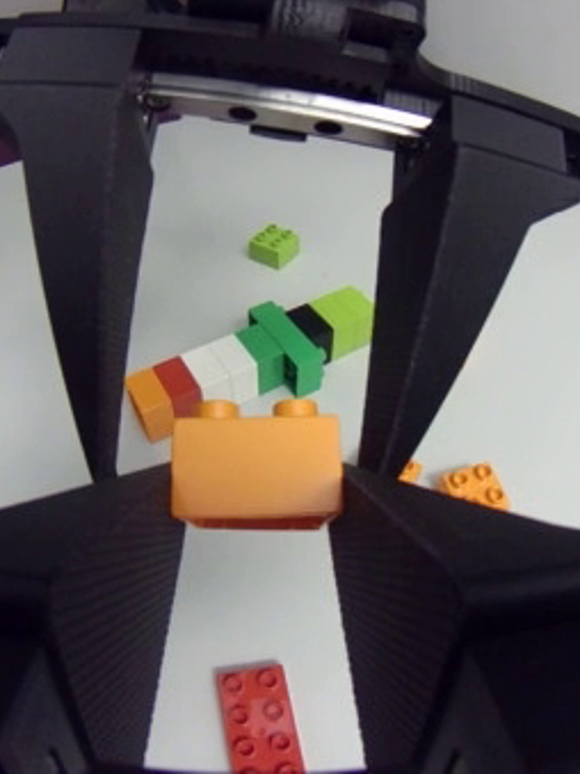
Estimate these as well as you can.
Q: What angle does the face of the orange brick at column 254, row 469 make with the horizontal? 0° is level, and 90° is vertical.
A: 25 deg
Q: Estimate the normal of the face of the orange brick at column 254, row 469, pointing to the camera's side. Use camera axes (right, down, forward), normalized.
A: [0.04, -0.26, -0.96]
